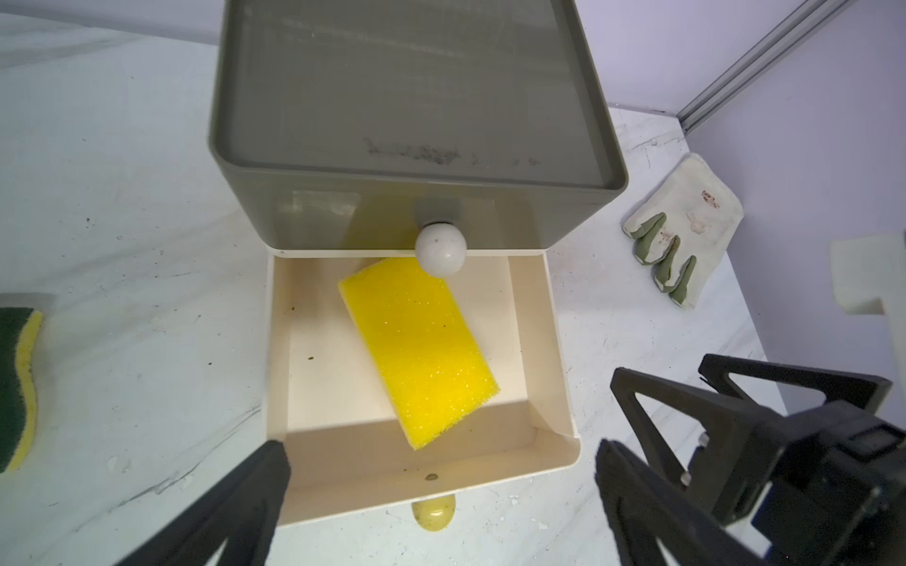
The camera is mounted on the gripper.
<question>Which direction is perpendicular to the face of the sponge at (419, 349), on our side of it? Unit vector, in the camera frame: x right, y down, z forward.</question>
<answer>x=0.27, y=-0.26, z=-0.93</answer>
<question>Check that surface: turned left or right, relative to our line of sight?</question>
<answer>right</answer>
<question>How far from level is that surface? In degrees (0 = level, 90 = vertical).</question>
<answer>3°</answer>
